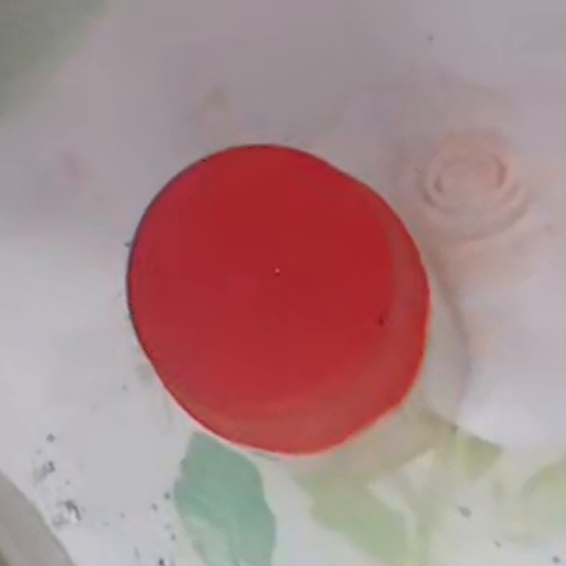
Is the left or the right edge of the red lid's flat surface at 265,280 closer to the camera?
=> Right.
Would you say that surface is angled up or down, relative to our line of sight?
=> Up.
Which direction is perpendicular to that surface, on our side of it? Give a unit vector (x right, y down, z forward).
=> (-0.15, -0.15, -0.98)
